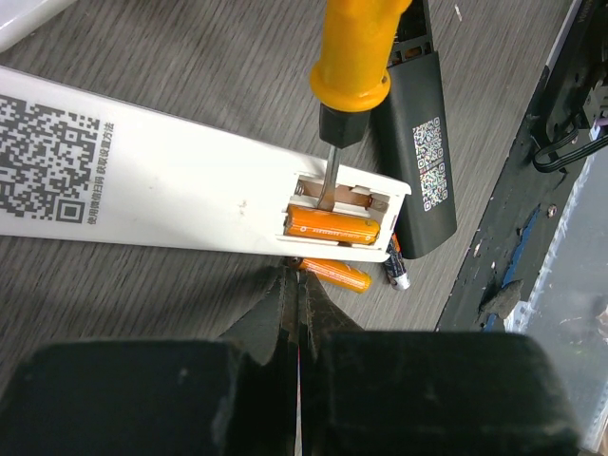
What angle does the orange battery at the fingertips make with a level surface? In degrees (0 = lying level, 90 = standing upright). 2°
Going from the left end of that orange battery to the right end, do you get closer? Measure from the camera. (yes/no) no
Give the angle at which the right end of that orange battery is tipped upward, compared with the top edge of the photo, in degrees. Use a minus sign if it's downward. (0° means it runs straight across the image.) -10
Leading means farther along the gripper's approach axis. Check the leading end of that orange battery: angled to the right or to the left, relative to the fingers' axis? to the right
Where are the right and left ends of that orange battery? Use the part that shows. x=378, y=234 and x=286, y=219
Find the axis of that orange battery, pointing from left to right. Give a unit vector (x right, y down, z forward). (0.81, 0.13, 0.58)
